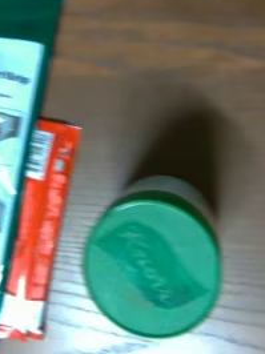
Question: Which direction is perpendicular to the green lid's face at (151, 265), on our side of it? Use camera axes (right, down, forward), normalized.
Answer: x=-0.19, y=0.13, z=-0.97

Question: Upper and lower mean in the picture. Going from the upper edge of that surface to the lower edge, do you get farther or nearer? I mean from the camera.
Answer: farther

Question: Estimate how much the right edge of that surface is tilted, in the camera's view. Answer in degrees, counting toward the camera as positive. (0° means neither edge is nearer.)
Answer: 9

